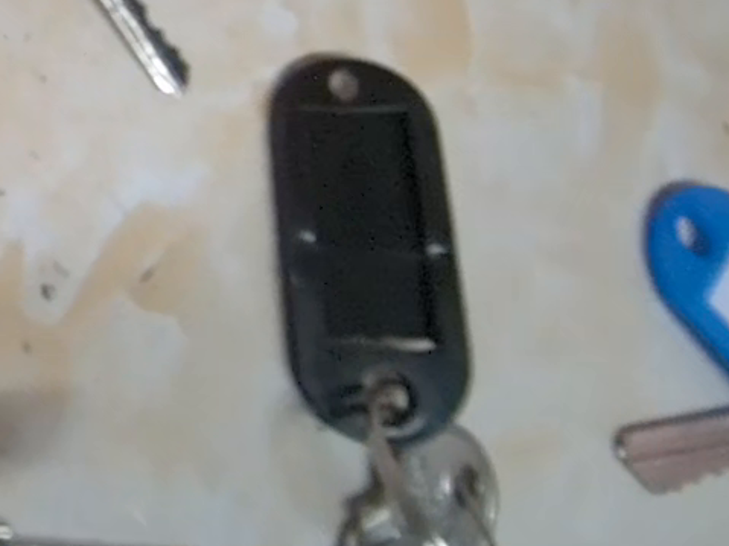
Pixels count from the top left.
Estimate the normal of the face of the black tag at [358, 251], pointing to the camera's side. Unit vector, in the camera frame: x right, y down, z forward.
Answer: [0.56, -0.09, -0.82]
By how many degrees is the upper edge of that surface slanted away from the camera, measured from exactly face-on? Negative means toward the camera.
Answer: 7
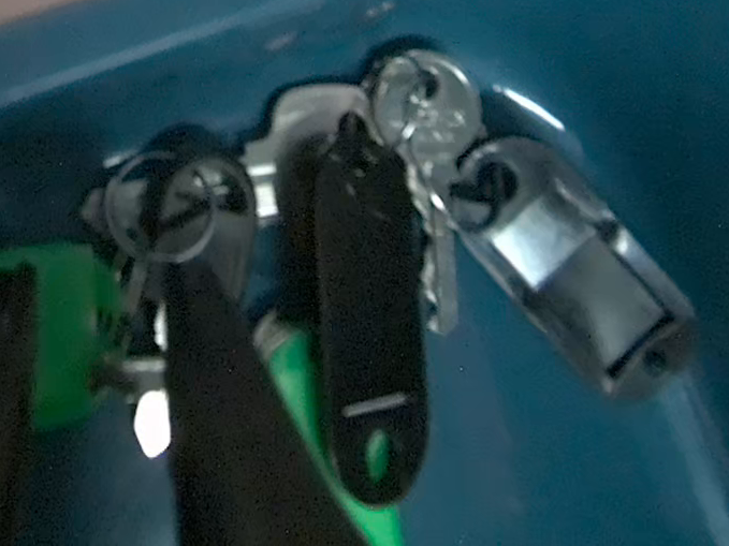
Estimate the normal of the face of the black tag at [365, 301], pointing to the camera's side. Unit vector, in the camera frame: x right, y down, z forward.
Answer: [0.59, 0.11, -0.80]
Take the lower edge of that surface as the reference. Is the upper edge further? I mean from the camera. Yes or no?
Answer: No
